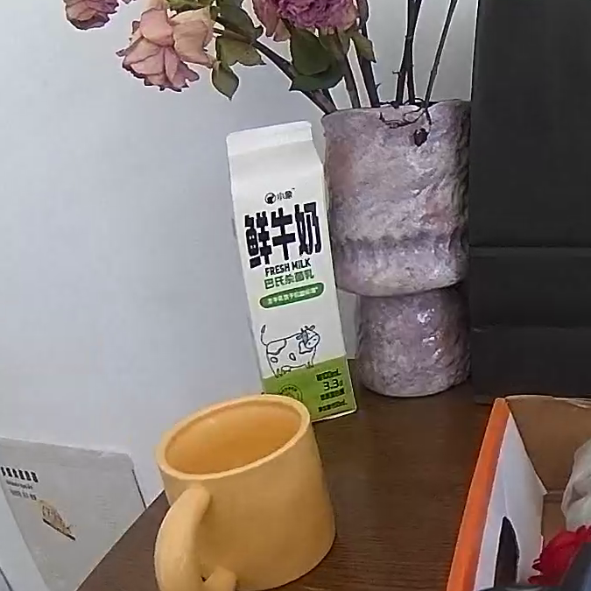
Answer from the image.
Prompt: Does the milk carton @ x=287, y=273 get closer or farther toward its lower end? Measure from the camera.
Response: Farther.

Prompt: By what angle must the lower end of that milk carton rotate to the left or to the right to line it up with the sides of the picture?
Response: Turn it to the left by 7 deg.

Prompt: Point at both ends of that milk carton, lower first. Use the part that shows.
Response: x=313, y=422 and x=274, y=124

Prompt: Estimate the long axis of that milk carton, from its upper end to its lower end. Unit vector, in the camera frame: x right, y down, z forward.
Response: x=0.16, y=0.97, z=0.20

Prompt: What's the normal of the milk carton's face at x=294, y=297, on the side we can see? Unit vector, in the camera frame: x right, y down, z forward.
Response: x=0.14, y=0.20, z=-0.97

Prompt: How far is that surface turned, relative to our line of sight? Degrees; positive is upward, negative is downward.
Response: -12

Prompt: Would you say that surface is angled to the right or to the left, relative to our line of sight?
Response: To the right.

